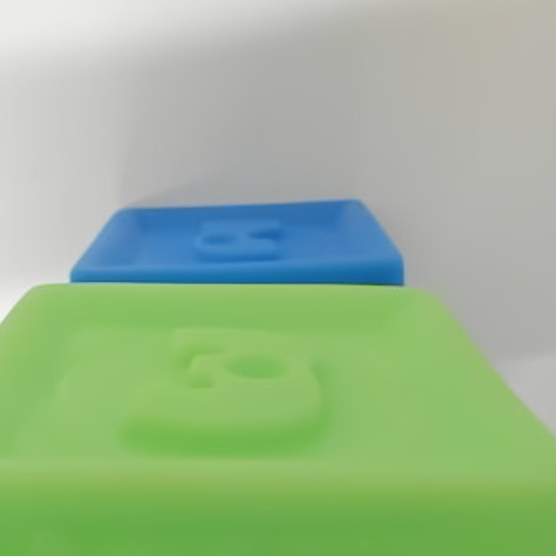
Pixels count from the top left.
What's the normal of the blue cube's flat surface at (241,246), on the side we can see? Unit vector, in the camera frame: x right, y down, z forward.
x=-0.03, y=-0.96, z=-0.28
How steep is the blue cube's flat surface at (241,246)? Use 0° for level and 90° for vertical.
88°
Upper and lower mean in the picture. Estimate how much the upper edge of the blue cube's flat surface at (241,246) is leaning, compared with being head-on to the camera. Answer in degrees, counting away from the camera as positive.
76
